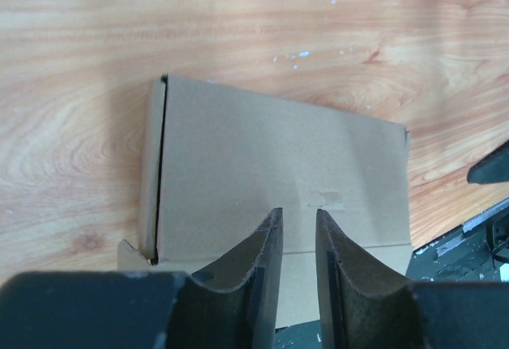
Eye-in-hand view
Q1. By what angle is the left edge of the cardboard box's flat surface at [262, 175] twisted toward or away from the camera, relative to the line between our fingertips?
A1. toward the camera by 32°

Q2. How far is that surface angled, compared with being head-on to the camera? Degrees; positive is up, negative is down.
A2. 7

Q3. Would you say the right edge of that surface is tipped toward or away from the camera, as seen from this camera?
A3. away from the camera

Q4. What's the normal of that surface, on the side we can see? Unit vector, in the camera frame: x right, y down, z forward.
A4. x=0.41, y=-0.12, z=-0.91

